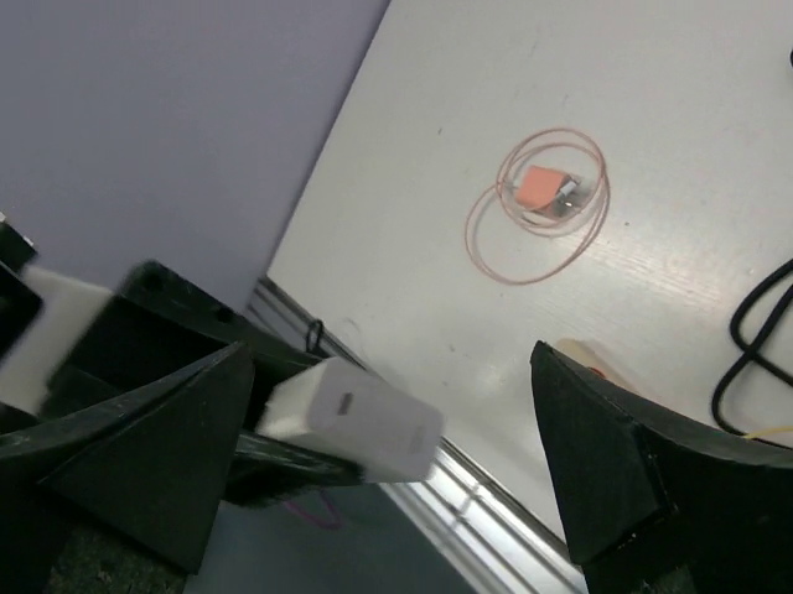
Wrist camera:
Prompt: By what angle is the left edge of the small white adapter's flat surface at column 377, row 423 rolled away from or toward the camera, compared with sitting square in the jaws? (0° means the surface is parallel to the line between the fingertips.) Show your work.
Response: Normal (right, down, forward): [0.50, -0.16, -0.85]
Line between the fingertips: [1.00, 0.00, -0.03]
Result: toward the camera by 32°

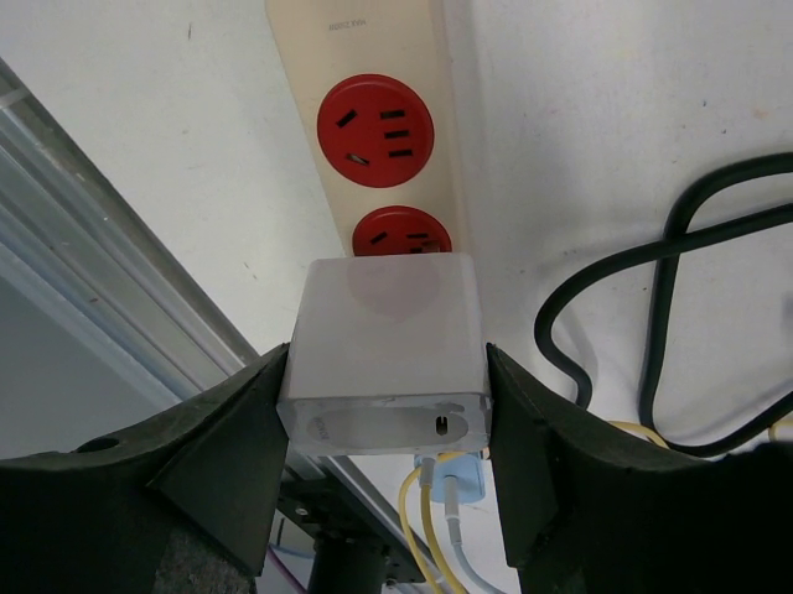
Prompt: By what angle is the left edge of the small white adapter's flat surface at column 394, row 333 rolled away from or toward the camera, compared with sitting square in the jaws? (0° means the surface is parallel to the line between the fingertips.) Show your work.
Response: Normal (right, down, forward): [-0.08, -0.72, -0.69]
Line between the fingertips: [1.00, 0.00, -0.03]
Result: away from the camera by 4°

